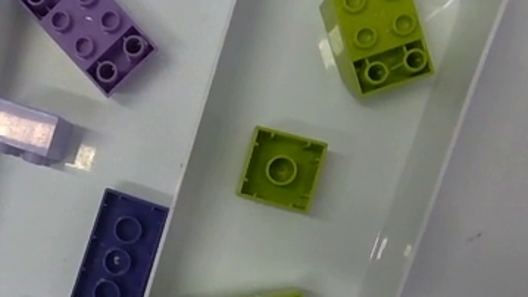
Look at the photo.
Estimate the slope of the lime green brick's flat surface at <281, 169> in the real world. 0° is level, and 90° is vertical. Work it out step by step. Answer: Normal (right, down, forward): (-0.01, -0.11, -0.99)
Up: (0.13, -0.06, -0.99)
Result: 8 degrees
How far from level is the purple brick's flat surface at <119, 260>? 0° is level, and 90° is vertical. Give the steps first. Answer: Normal (right, down, forward): (0.05, -0.12, -0.99)
Up: (0.13, -0.06, -0.99)
Result: 5 degrees
